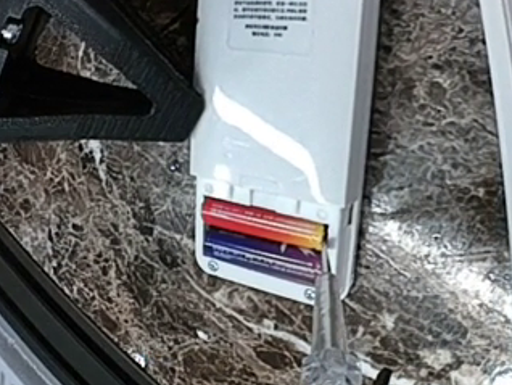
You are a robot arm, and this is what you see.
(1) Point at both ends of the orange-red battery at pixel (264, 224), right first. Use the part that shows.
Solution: (327, 237) and (202, 210)
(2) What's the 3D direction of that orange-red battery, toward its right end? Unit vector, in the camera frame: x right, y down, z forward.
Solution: (0.87, 0.16, -0.46)
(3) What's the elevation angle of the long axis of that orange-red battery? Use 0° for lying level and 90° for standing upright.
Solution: 1°
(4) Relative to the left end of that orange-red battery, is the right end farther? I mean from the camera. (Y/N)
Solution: N
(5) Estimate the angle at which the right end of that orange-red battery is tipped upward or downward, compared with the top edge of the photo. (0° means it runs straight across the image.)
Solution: 12° downward
